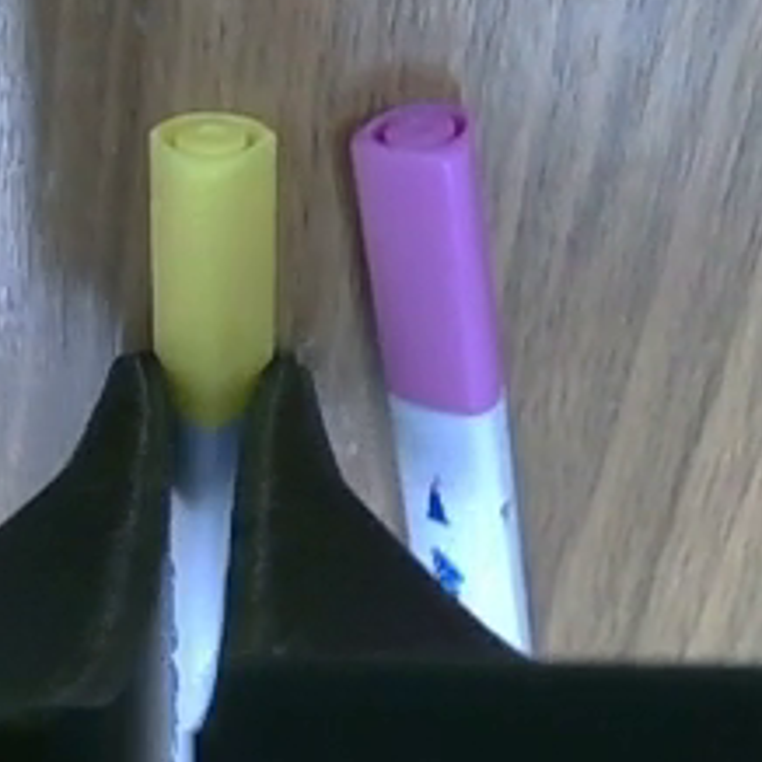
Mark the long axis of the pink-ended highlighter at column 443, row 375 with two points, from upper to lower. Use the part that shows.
column 408, row 105 and column 479, row 657
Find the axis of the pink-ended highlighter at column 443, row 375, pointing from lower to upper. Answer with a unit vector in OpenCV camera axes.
(-0.12, -0.81, -0.58)
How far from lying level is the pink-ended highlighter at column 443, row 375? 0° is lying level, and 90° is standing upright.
1 degree
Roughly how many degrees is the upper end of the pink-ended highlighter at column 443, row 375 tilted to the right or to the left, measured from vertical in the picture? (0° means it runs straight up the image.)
7 degrees left
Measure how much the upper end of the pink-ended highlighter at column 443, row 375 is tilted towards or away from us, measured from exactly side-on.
37 degrees towards
